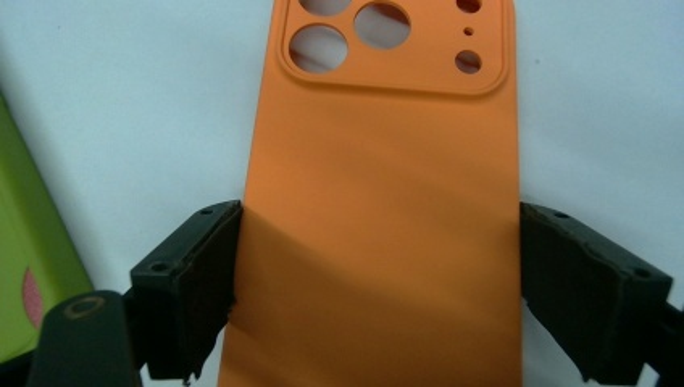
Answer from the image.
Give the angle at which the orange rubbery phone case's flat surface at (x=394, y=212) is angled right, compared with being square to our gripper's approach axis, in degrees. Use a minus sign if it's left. -3
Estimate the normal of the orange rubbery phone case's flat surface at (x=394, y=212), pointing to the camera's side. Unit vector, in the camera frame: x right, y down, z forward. x=-0.04, y=-0.18, z=-0.98
